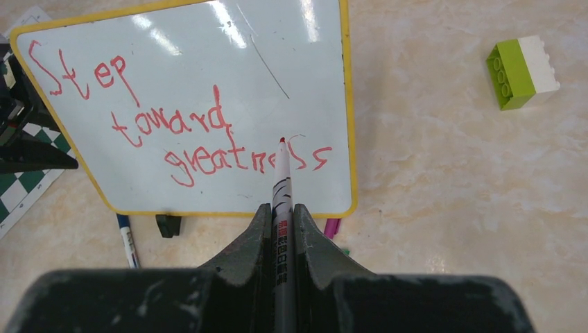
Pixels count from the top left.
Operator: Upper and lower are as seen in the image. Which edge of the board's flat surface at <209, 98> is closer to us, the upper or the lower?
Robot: The upper edge
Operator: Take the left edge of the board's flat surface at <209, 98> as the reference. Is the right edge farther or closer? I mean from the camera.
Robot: Closer
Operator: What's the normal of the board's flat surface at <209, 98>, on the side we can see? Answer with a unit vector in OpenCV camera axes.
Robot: [-0.18, 0.52, -0.84]
